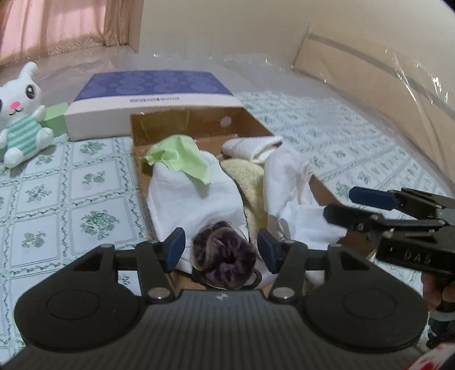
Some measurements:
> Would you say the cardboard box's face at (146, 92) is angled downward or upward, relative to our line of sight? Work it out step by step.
Normal (right, down, forward): [0.19, -0.71, -0.68]
Result: Up
